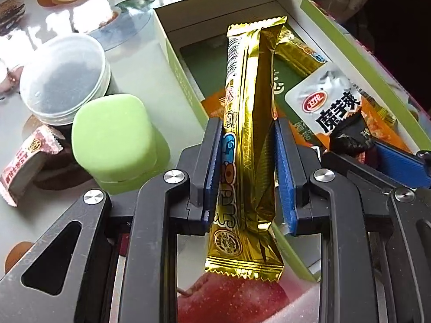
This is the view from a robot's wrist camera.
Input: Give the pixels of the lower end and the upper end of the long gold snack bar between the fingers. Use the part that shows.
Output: (x=243, y=281) and (x=251, y=16)
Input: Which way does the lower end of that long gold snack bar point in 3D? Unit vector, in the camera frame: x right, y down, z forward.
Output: (-0.06, 1.00, -0.08)
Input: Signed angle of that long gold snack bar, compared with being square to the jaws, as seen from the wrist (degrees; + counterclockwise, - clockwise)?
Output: -2
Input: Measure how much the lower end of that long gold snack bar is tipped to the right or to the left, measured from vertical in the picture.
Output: to the left by 2°
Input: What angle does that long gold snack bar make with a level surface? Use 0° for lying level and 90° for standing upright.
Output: 12°
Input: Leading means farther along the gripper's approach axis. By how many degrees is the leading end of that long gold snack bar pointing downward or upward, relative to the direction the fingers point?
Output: upward by 48°
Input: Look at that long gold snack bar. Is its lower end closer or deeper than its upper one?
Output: closer
